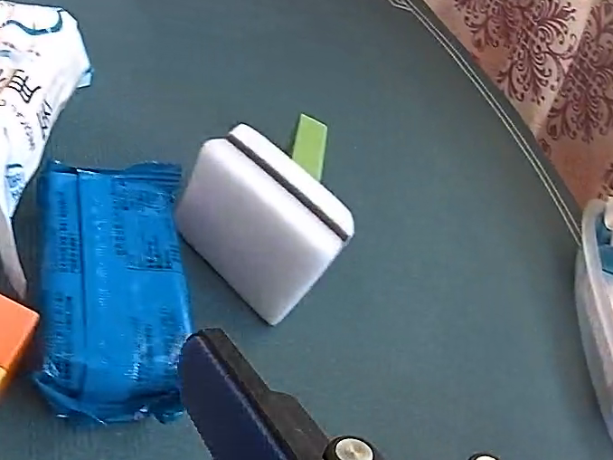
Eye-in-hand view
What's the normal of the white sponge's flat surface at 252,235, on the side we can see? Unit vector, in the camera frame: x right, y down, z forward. (-0.48, 0.44, -0.76)
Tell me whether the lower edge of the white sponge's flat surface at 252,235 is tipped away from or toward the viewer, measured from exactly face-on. Away.
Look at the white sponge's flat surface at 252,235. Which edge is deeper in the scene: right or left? Left.
